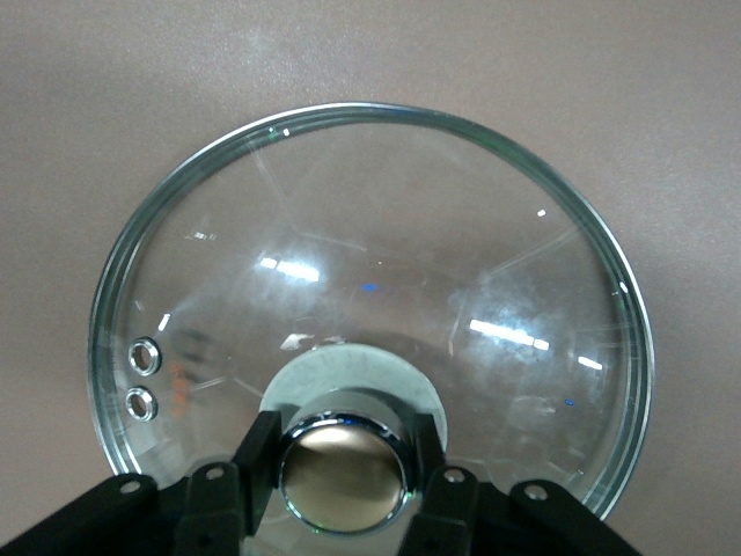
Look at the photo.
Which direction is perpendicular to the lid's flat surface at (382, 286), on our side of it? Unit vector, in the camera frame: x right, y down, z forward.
x=-0.08, y=0.22, z=-0.97
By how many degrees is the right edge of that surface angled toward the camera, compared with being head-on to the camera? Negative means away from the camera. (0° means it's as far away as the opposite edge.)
3
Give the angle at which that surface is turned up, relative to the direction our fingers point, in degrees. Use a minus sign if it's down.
-9
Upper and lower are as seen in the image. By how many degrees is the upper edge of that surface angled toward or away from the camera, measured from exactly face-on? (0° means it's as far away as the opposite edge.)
Toward by 14 degrees.
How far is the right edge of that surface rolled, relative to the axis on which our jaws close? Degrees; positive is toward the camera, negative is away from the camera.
4
